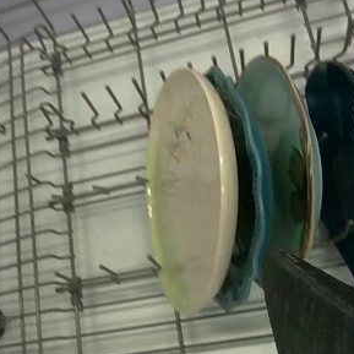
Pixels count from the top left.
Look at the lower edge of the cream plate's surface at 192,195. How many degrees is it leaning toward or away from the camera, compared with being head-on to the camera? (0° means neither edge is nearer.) 3° away
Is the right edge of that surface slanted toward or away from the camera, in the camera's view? Toward
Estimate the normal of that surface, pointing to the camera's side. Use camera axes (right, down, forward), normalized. x=-0.96, y=0.01, z=-0.27
